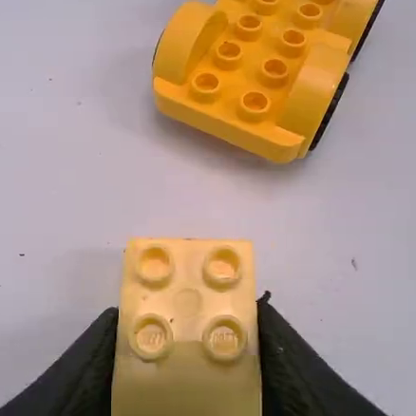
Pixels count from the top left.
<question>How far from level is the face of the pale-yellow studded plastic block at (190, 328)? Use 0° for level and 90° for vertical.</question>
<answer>3 deg</answer>
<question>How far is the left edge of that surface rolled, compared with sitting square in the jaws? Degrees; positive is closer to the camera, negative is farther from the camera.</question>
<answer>0</answer>
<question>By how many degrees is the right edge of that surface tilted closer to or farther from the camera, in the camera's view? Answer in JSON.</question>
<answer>{"direction": "none", "degrees": 0}</answer>
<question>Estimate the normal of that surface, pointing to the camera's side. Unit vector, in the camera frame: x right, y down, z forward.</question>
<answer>x=0.05, y=-0.38, z=-0.92</answer>
